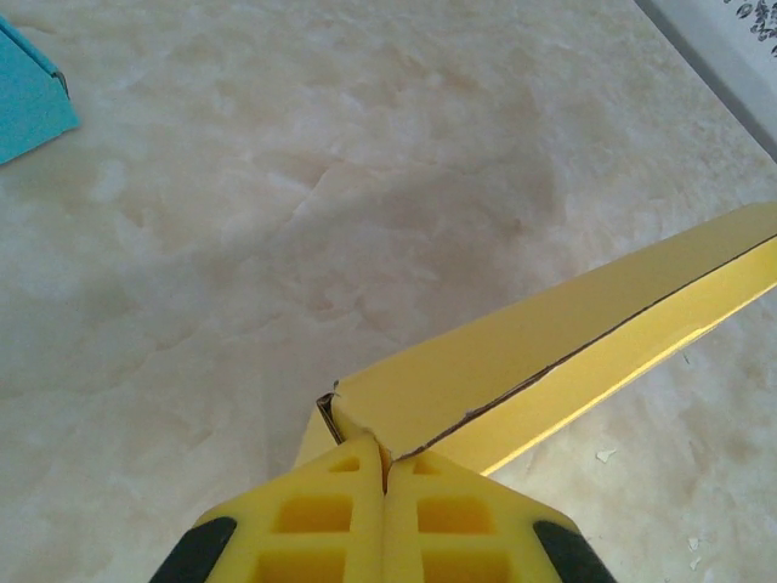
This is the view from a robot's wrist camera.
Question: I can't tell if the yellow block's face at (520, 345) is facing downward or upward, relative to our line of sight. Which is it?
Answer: up

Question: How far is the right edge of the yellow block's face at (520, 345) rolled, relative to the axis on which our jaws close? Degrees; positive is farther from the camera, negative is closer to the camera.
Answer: -4

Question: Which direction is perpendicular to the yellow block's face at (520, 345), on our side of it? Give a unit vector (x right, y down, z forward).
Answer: (-0.07, -0.91, -0.42)

